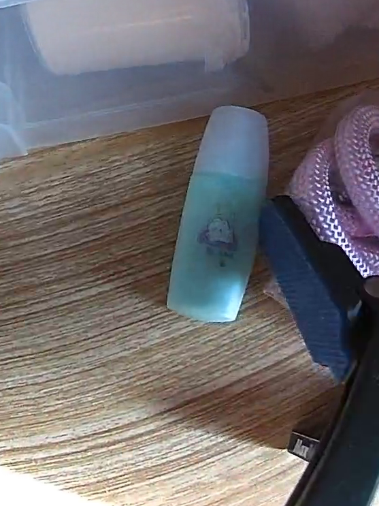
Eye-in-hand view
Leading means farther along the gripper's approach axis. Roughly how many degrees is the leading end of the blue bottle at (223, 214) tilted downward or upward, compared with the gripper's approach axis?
40° upward
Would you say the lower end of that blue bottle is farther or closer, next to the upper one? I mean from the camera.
closer
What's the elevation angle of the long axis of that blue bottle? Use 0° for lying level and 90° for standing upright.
1°
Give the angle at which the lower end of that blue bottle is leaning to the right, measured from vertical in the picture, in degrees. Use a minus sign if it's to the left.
-10
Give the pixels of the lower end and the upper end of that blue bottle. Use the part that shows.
(202, 321) and (239, 106)
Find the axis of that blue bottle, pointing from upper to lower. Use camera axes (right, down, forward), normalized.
x=-0.19, y=0.95, z=-0.24
